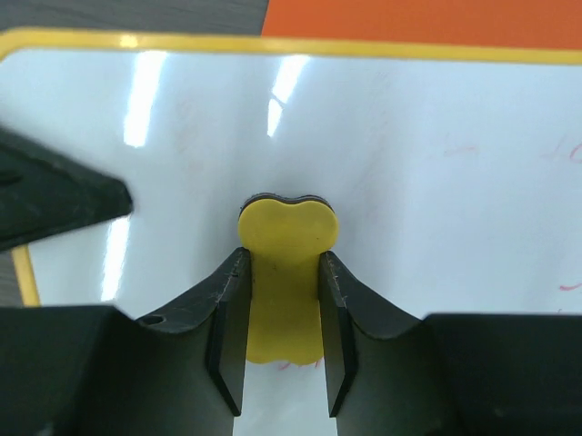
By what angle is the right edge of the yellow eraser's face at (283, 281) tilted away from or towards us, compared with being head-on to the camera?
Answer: away by 1 degree
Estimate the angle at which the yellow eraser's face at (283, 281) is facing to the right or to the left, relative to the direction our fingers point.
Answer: right by 3 degrees
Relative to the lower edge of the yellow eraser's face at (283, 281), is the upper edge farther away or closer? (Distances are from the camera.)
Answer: closer
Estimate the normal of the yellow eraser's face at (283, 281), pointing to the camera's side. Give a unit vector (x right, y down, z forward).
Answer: (0.03, 0.20, -0.98)
